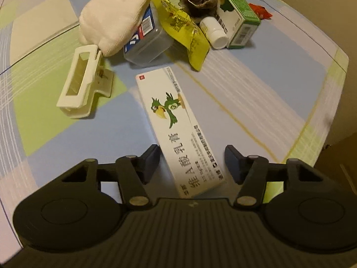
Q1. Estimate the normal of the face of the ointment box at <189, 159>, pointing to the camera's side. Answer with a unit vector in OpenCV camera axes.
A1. x=0.03, y=-0.22, z=-0.97

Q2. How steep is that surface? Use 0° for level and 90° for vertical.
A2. 7°

